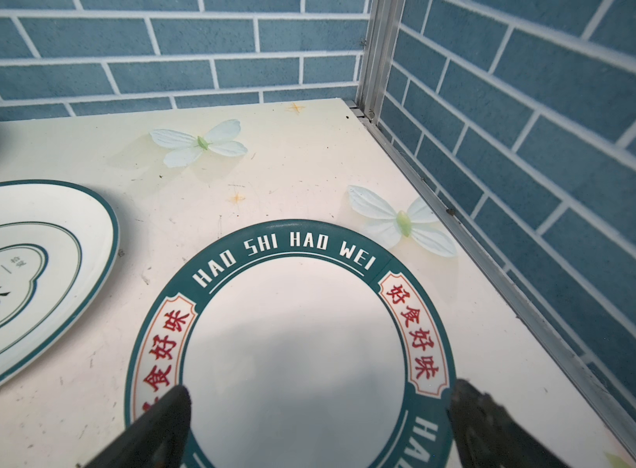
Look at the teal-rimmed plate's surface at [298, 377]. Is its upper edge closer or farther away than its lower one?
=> Farther away
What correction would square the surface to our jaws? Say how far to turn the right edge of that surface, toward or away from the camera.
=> Turn it toward the camera by 4°
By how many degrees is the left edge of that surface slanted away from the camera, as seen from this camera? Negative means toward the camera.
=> -2
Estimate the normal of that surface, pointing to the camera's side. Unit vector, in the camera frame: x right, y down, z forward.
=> (0.09, -0.69, -0.72)
